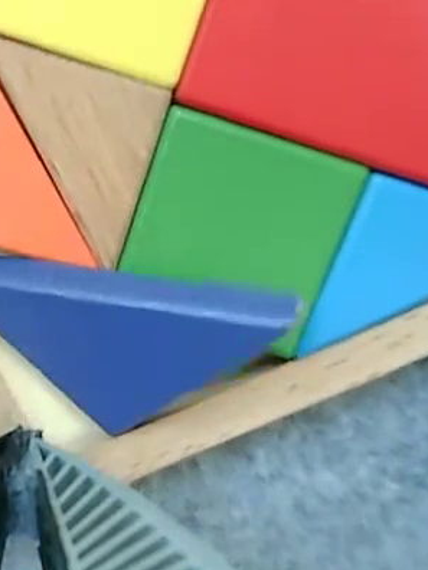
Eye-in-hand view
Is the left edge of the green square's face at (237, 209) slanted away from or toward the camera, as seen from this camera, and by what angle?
Toward the camera by 8 degrees.

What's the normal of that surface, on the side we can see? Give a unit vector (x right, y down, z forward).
(0.10, 0.17, -0.98)

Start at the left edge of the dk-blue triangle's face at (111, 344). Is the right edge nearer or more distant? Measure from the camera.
Nearer.

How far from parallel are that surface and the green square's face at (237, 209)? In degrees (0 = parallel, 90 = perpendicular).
22 degrees.

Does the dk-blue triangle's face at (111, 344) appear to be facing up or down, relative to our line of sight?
Down.

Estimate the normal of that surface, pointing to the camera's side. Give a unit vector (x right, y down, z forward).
(-0.13, 0.45, -0.89)

